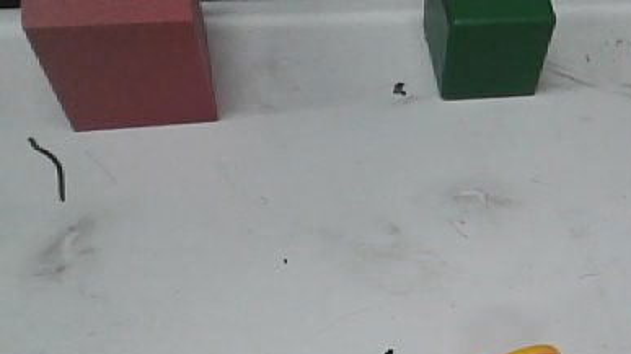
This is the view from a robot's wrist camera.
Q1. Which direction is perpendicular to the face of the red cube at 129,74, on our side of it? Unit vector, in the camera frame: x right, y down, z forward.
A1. (0.12, 0.81, -0.58)

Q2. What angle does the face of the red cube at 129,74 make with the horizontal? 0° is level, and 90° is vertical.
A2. 89°

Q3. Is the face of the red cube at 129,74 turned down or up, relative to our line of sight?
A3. down

